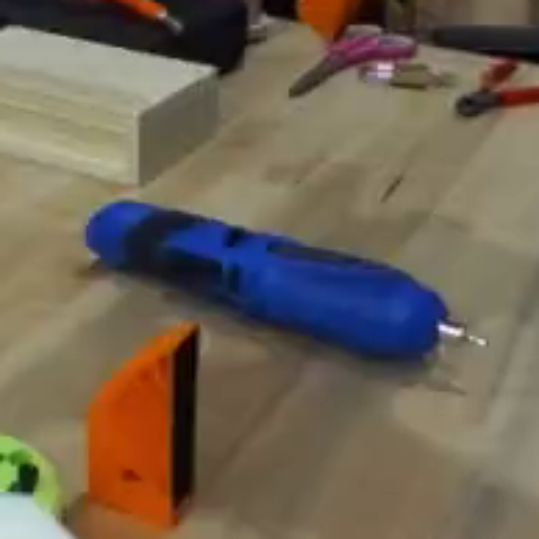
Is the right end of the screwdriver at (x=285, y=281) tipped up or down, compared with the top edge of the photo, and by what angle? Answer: Down by 17°.
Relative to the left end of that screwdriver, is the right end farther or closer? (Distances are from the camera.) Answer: Closer.
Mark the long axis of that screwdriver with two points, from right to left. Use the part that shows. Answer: (x=484, y=343) and (x=89, y=219)
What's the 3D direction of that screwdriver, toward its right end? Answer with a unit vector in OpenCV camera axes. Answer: x=0.87, y=0.27, z=-0.41
